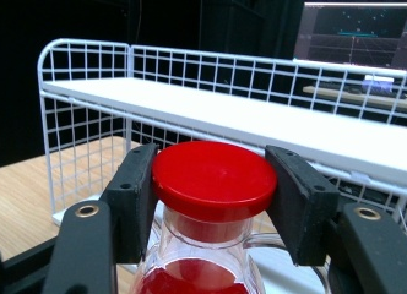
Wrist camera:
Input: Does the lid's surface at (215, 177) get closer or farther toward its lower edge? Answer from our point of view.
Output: Closer
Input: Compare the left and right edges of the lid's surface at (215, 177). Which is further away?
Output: Right
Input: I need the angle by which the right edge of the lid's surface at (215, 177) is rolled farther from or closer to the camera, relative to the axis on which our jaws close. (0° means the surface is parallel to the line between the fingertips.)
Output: Farther by 4 degrees
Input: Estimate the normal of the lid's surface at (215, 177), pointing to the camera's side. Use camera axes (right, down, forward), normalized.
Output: (0.10, -0.91, -0.40)
